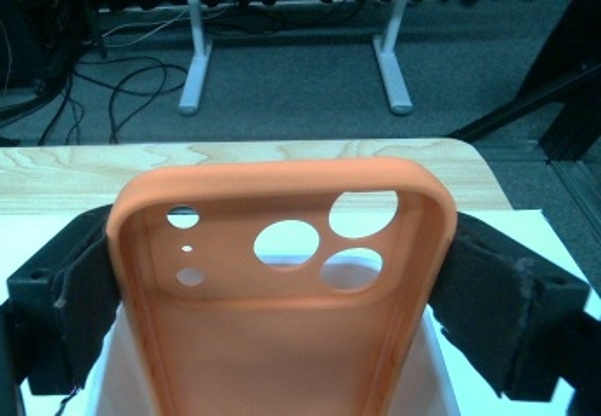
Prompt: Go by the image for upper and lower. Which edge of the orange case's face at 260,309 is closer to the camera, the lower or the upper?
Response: The upper edge.

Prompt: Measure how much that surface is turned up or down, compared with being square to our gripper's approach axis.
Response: Down by 9°.

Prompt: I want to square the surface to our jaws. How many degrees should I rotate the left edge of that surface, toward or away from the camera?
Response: Turn it toward the camera by 1°.

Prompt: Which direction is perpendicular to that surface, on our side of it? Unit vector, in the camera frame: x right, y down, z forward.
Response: x=0.13, y=0.46, z=-0.88

